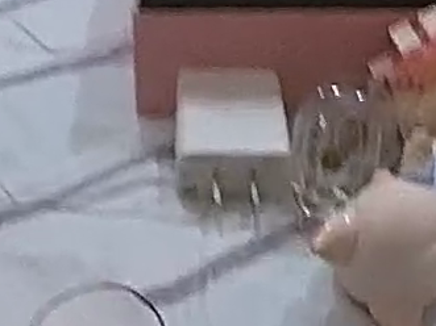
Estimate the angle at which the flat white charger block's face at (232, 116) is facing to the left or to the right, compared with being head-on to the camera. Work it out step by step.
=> Normal (right, down, forward): [0.00, -0.75, -0.66]
Result: 1° to the right.
